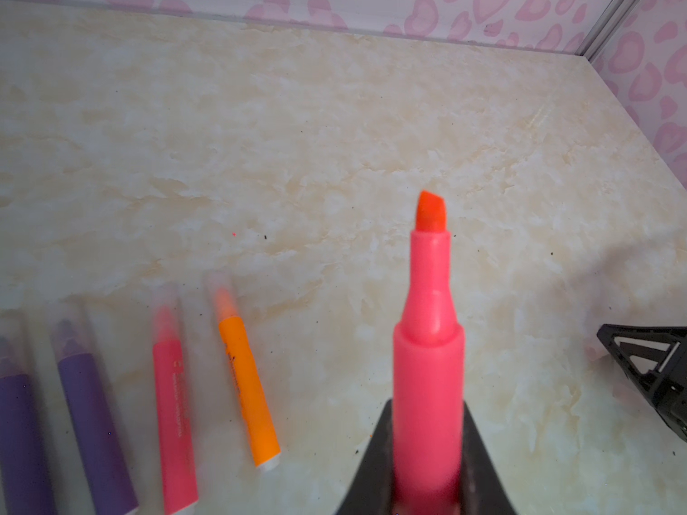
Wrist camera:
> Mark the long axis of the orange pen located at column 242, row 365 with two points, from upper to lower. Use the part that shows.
column 217, row 270 and column 270, row 469
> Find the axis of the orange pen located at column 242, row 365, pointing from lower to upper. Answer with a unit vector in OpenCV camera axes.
[-0.37, -0.84, 0.40]
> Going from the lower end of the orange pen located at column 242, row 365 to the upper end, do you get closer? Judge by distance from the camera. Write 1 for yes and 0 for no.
0
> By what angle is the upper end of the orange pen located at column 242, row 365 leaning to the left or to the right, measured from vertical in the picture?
Left by 15 degrees.
